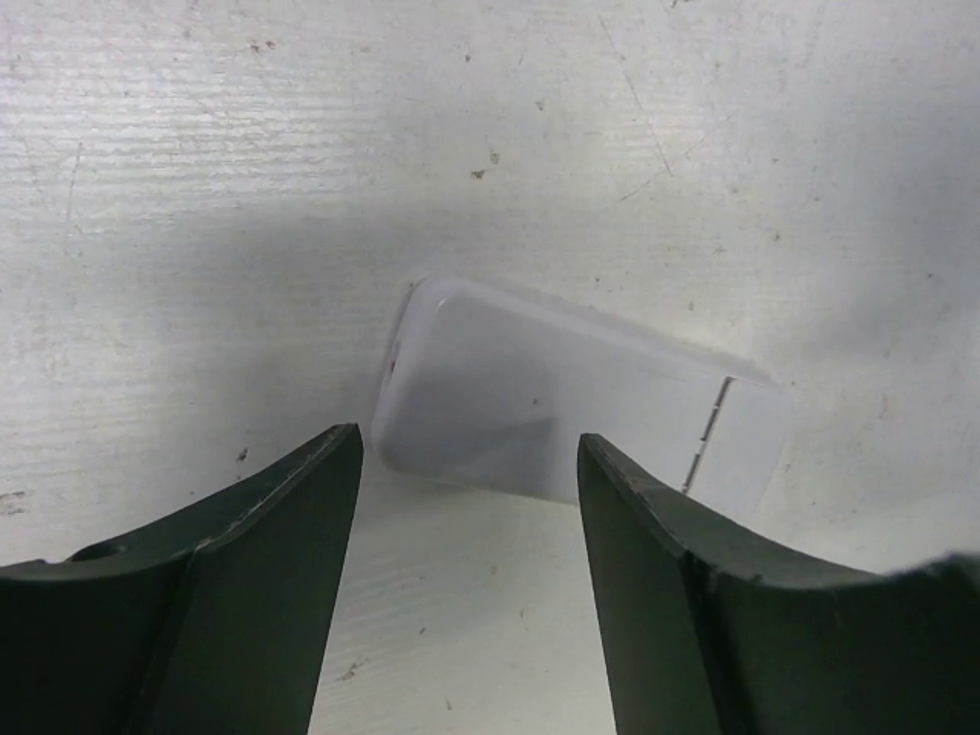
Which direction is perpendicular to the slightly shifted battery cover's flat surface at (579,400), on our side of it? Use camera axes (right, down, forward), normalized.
(0.36, 0.17, -0.92)
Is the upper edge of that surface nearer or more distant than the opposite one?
nearer
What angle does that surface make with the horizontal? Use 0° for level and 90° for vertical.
3 degrees
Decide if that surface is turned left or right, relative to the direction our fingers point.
right
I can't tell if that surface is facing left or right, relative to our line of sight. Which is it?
right
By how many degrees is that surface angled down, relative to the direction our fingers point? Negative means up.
-39
